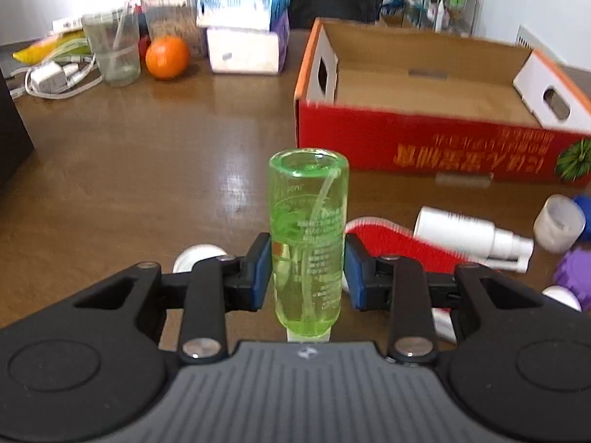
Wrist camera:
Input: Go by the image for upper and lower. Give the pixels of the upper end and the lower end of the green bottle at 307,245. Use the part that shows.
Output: 307,149 and 307,340
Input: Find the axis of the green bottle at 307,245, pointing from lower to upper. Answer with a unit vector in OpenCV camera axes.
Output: (-0.01, -0.92, -0.38)
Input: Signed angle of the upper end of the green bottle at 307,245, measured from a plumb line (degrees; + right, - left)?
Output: -1
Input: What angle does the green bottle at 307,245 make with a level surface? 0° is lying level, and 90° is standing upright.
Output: 64 degrees
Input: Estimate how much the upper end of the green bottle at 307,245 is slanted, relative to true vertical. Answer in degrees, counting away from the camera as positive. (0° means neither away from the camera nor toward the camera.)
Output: 26
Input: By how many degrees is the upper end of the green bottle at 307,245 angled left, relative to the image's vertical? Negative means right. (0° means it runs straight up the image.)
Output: 0
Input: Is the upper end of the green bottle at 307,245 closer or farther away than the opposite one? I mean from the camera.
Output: closer
